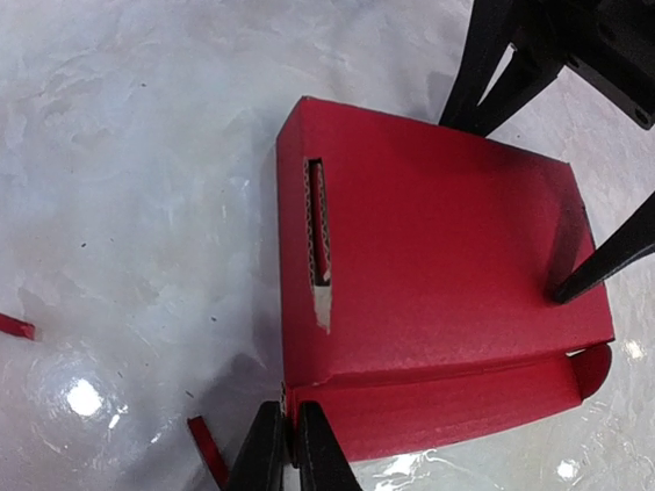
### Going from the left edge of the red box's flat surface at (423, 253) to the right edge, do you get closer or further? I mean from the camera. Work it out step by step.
Normal (right, down, forward): x=0.35, y=-0.32, z=-0.88
Result: further

